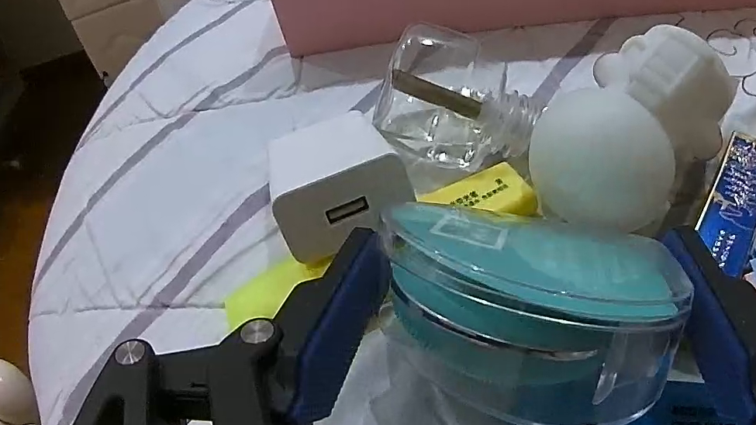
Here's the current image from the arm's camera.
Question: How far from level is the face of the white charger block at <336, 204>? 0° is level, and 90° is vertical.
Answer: 64°

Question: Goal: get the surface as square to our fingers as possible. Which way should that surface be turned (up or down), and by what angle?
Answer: Turn it 1° down

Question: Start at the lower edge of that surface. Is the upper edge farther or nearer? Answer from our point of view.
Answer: Nearer

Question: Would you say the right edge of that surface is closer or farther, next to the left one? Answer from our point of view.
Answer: Farther

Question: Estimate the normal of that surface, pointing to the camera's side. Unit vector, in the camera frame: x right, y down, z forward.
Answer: [0.22, 0.41, -0.88]

